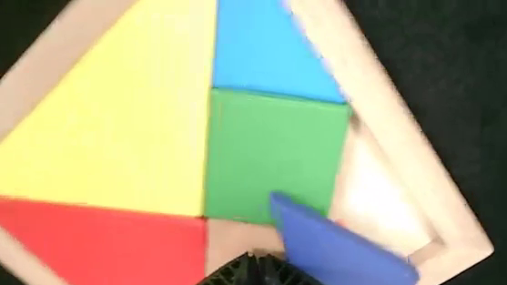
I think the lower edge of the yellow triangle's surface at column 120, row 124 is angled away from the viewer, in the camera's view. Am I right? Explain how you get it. Normal (right, down, forward): x=-0.07, y=0.26, z=-0.96
Result: yep
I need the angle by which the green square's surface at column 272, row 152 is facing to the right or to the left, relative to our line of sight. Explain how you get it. Normal (right, down, forward): x=-0.09, y=0.25, z=-0.96
Result: to the left by 3°
